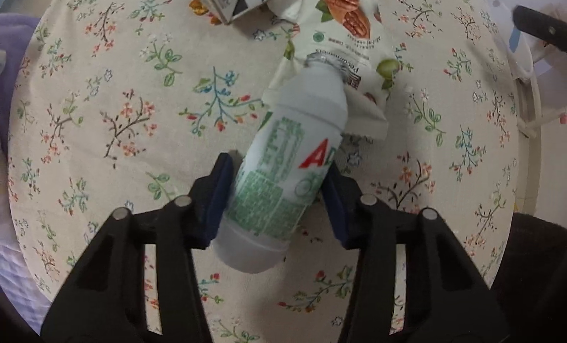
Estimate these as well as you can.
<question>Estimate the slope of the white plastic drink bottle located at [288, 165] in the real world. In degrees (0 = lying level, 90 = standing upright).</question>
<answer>5°</answer>
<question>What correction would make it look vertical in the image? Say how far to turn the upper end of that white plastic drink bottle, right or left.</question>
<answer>turn it 24° left</answer>
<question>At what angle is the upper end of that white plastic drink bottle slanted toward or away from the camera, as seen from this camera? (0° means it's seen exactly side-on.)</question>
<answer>3° toward</answer>
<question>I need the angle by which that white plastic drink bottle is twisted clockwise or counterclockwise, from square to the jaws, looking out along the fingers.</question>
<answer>26° clockwise</answer>
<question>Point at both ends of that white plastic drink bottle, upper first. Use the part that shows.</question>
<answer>[333, 56] and [236, 269]</answer>
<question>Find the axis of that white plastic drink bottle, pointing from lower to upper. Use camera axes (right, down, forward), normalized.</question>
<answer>[0.41, -0.91, -0.08]</answer>
